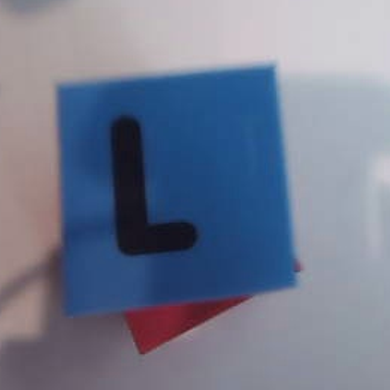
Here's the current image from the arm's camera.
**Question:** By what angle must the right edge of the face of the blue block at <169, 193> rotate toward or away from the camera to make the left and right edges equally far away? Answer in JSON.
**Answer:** {"turn": "away", "degrees": 3}

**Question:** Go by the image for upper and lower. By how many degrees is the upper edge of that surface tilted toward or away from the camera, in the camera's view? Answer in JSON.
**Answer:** {"direction": "toward", "degrees": 1}

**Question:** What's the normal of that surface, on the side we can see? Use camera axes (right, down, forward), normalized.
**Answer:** (-0.02, 0.02, -1.00)

